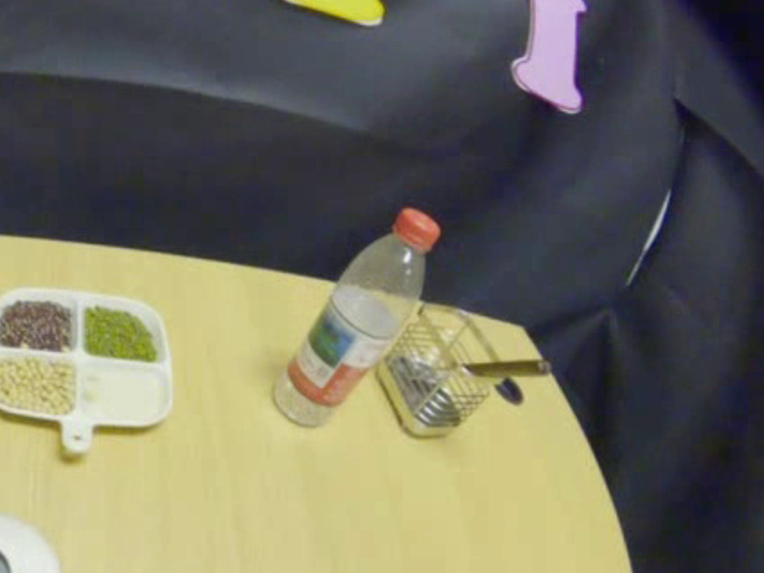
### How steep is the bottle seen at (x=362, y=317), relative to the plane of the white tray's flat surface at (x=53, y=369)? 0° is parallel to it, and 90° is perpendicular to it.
81 degrees

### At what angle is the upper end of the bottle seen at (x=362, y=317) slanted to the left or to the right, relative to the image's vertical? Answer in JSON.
{"direction": "right", "degrees": 32}

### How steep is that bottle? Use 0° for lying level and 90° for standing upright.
79 degrees

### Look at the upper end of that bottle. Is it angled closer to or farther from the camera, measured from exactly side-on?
closer

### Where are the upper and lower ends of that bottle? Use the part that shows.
(x=421, y=212) and (x=291, y=419)

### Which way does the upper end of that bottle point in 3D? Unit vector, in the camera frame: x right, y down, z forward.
(0.49, -0.82, -0.29)

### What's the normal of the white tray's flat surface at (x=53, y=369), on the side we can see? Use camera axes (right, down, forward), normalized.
(0.51, -0.75, -0.43)

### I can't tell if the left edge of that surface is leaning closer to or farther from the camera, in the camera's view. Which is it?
closer

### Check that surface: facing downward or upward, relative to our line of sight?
up

